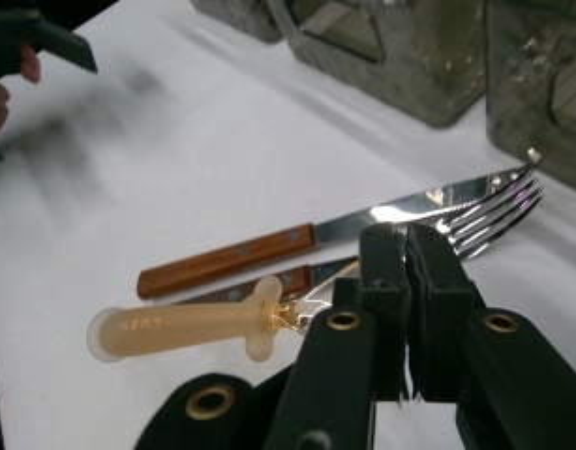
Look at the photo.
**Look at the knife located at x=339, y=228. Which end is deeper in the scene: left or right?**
left

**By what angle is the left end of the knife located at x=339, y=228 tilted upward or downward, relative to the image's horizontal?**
16° down

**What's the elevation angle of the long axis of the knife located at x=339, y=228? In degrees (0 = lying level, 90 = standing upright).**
4°

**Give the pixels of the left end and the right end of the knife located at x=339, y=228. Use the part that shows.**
x=135, y=286 and x=533, y=173

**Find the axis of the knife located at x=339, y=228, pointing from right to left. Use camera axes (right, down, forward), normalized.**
x=-0.93, y=0.27, z=0.26

